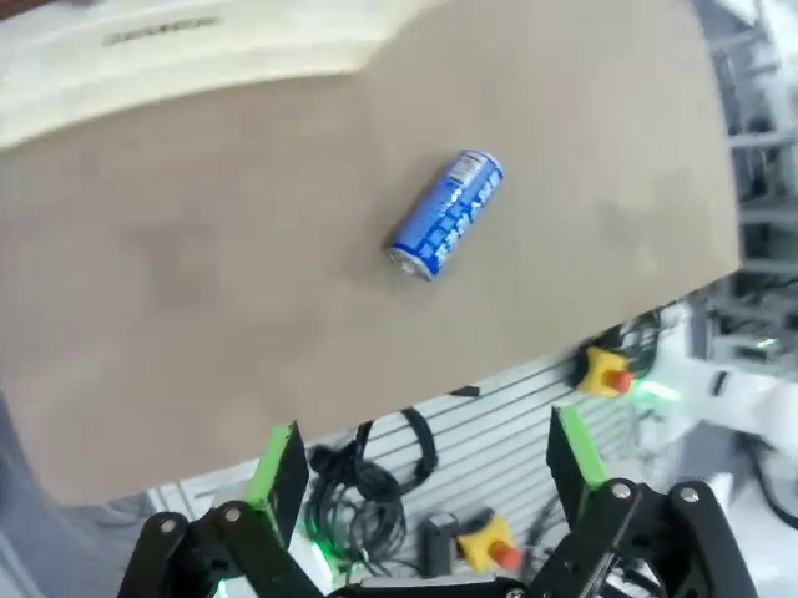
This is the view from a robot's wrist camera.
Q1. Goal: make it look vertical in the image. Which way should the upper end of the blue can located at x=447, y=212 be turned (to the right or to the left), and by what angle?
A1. turn it 35° left

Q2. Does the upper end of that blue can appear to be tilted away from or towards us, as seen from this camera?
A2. away

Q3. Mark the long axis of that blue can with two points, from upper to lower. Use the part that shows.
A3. x=489, y=154 and x=406, y=271

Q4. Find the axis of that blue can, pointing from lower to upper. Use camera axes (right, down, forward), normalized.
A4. x=0.56, y=-0.81, z=0.18

